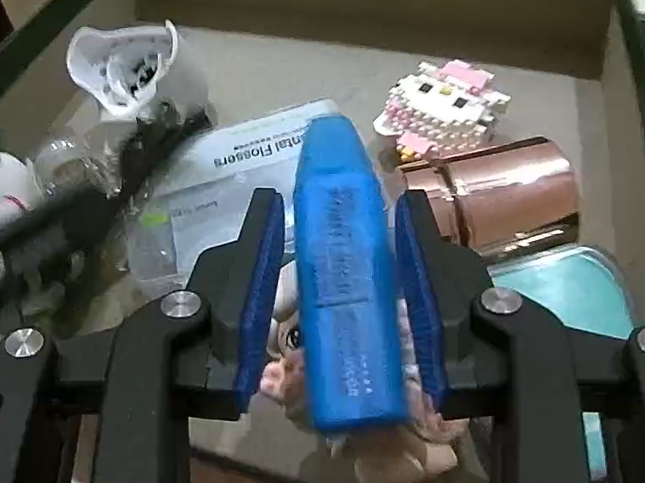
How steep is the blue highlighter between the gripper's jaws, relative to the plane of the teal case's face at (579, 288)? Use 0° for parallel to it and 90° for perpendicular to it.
13 degrees.
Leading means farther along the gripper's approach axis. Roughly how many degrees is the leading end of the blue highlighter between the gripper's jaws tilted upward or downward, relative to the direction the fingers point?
17 degrees upward.
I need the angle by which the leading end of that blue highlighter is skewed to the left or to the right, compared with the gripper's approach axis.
3 degrees to the left.
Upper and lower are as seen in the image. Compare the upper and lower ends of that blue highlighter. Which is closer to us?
The lower end.
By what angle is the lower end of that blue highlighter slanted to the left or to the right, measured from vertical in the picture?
5 degrees to the right.
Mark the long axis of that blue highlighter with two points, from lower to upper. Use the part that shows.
(362, 434) and (332, 114)
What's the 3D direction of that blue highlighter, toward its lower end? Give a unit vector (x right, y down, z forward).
[0.04, 0.77, -0.64]
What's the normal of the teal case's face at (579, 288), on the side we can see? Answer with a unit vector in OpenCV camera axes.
[0.00, -0.45, -0.89]
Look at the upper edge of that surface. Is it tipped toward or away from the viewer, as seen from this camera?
Away from the viewer.
